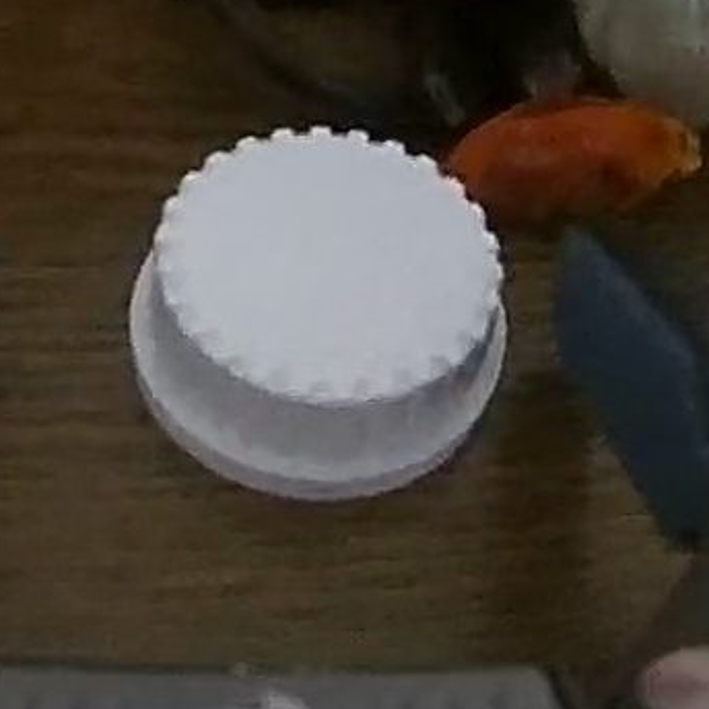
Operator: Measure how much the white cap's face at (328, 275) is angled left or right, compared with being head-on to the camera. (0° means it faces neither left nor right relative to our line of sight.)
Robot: Right by 8°.
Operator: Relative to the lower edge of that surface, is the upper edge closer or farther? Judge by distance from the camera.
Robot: Farther.
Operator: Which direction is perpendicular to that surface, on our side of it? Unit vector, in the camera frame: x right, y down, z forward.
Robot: [0.13, -0.56, -0.82]
